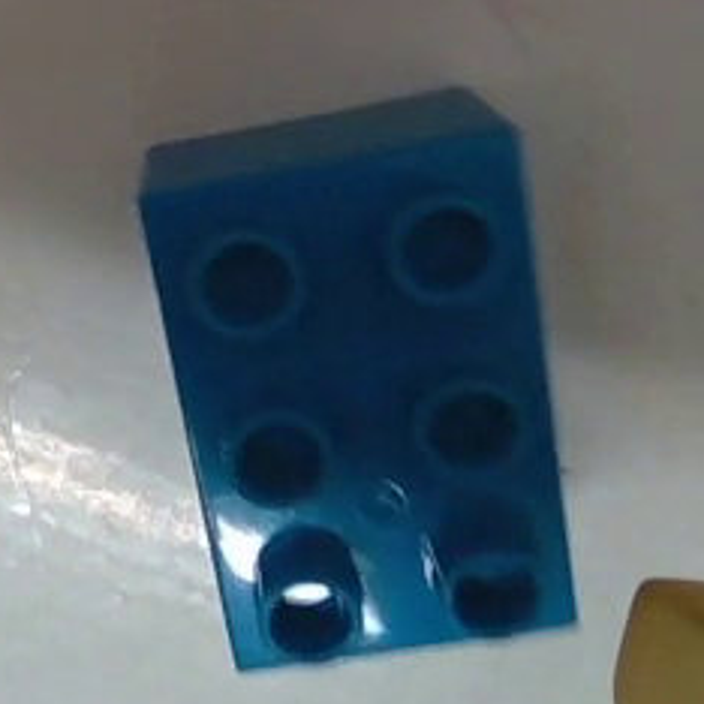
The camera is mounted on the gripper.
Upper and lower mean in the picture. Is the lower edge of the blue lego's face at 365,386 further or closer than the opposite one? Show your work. Normal (right, down, forward): (0.13, 0.35, -0.93)
Result: Further.
